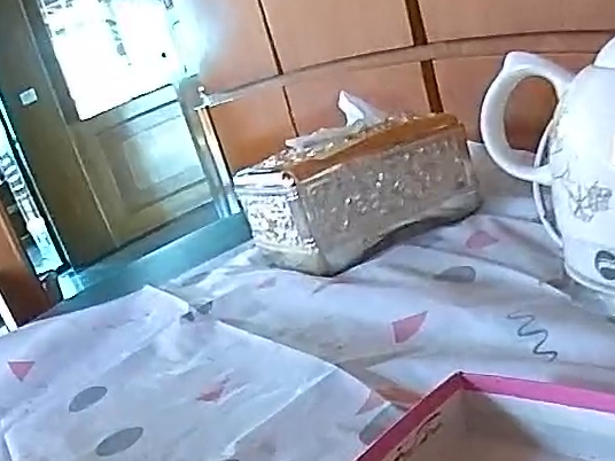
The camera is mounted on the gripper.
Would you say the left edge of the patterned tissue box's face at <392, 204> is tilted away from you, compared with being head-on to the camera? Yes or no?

No

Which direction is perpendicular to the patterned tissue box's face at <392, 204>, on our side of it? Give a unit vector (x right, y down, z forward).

(0.43, 0.07, -0.90)

